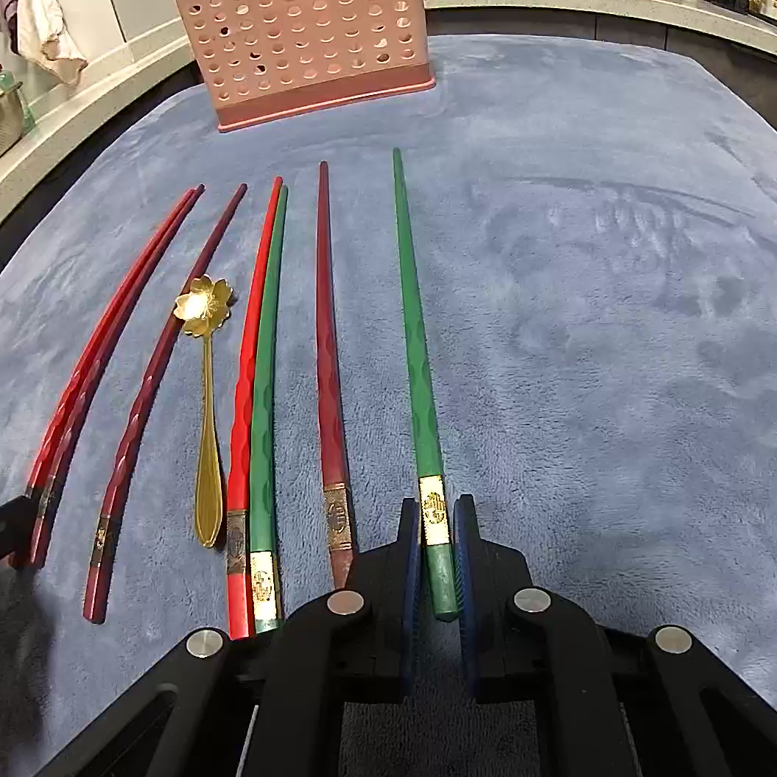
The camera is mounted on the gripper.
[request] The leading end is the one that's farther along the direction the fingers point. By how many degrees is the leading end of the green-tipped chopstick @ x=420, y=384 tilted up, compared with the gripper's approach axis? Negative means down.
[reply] 42
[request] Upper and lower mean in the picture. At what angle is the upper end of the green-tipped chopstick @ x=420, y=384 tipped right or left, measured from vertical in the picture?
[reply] 6 deg left.
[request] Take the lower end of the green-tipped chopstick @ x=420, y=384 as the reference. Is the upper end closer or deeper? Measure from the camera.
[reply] Deeper.
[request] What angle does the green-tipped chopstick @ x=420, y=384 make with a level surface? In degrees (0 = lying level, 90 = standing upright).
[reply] 1 deg.
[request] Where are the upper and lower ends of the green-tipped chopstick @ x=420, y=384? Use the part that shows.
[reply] x=396, y=148 and x=447, y=620
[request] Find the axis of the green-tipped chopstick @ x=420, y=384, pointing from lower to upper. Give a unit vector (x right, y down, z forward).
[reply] x=-0.05, y=-0.82, z=0.57
